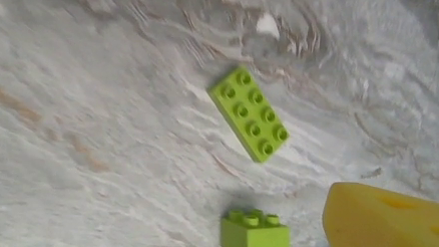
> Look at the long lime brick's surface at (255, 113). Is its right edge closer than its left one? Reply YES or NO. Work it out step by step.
Normal (right, down, forward): (0.51, 0.01, -0.86)
Result: NO
